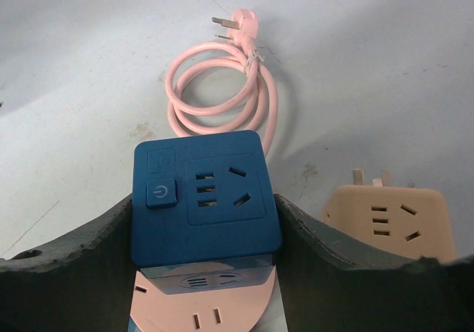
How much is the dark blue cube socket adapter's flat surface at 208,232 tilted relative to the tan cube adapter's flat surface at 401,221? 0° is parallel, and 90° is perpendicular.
4°
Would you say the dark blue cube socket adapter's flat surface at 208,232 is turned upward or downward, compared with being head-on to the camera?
upward
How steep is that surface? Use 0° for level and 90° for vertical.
6°
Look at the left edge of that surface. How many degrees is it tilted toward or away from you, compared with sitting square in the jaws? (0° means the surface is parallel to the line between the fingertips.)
away from me by 4°
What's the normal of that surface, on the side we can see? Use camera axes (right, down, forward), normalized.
[0.00, -0.48, -0.88]
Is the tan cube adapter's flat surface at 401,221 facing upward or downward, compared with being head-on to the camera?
upward
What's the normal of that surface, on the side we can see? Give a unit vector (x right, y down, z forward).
[-0.05, -0.44, -0.90]
